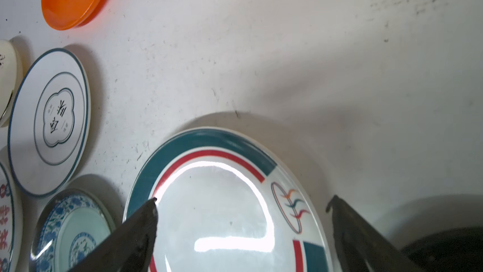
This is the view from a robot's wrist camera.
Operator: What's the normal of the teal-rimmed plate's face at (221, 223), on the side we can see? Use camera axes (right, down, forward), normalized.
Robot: x=-0.37, y=0.06, z=-0.93
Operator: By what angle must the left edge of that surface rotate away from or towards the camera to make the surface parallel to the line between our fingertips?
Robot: Turn it towards the camera by 20°.
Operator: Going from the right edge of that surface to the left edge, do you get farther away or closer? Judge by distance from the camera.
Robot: Farther away.
